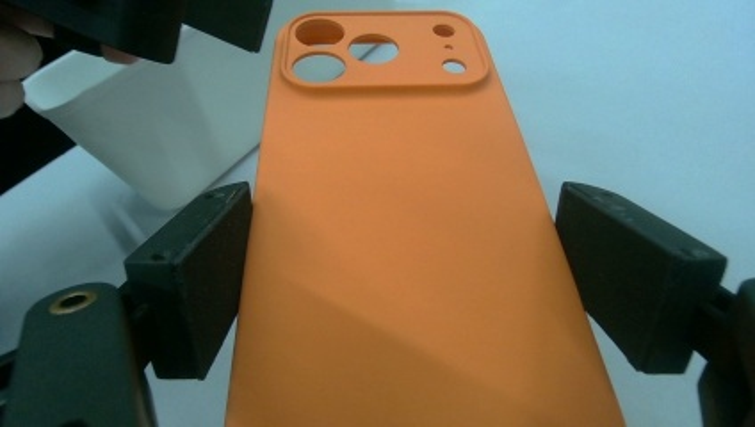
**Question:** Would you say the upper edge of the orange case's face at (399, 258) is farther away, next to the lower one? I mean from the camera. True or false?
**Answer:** true

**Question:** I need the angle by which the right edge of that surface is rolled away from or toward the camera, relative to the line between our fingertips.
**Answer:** 1° toward the camera

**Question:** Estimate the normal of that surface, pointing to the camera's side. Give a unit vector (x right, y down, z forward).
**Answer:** x=-0.01, y=-0.52, z=-0.86

